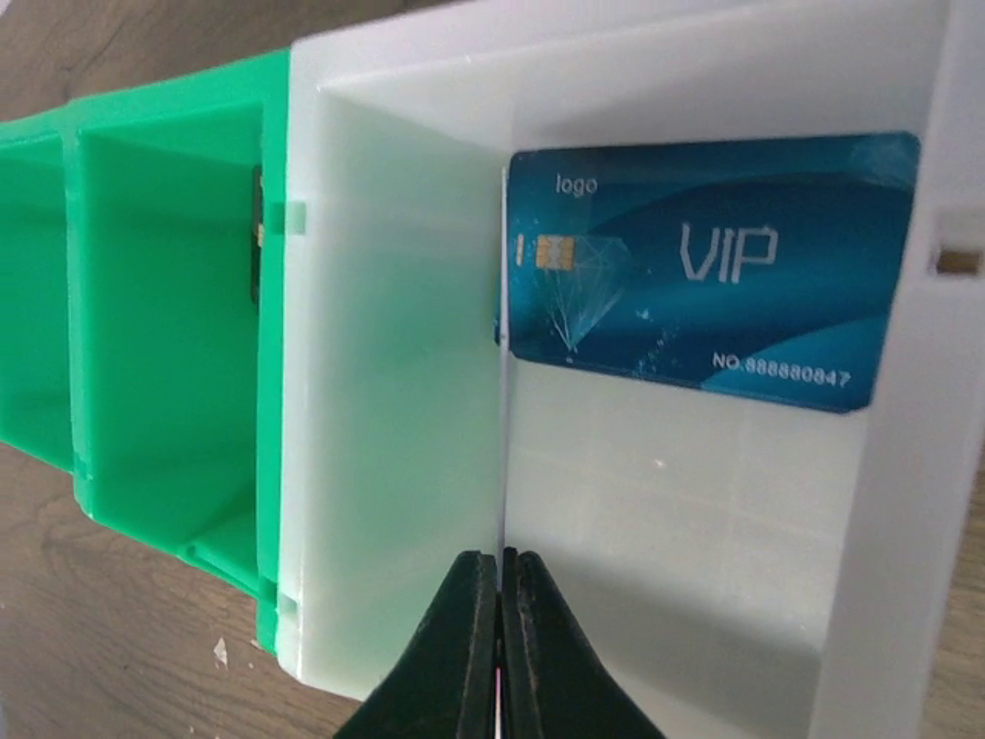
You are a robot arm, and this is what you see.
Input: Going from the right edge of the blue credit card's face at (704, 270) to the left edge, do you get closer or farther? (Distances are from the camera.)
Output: Farther.
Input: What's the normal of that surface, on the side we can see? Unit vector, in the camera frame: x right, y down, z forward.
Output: (-0.57, 0.10, -0.82)
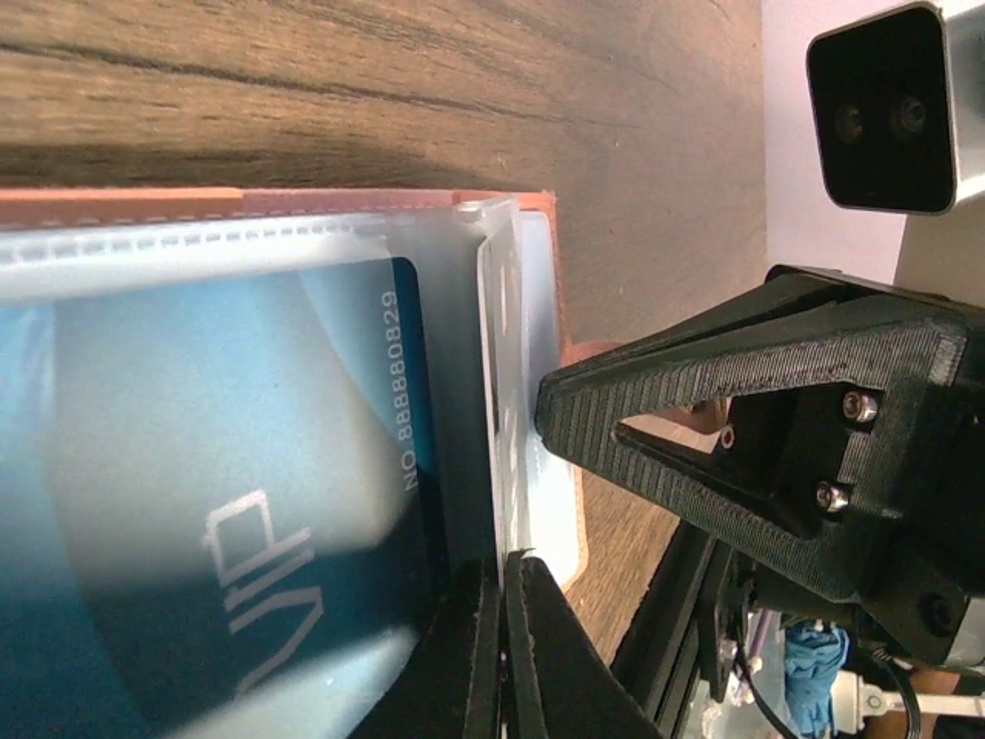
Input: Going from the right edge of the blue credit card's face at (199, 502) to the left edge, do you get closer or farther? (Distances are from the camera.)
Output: Closer.
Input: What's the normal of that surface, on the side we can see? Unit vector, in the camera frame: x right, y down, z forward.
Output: (0.87, 0.00, -0.50)
